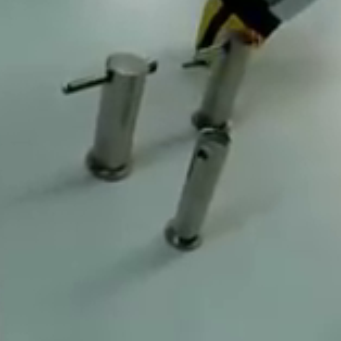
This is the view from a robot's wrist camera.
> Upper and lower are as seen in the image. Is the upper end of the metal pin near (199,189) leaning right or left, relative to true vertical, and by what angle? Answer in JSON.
{"direction": "none", "degrees": 0}
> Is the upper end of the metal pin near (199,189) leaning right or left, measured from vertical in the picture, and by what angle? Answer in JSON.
{"direction": "right", "degrees": 19}
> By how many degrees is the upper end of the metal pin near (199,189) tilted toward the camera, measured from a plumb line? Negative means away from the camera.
0
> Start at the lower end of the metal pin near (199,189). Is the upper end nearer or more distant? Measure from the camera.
nearer
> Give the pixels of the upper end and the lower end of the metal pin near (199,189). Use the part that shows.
(219,129) and (178,248)
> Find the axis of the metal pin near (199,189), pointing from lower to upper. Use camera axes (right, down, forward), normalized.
(0.20, -0.70, -0.69)
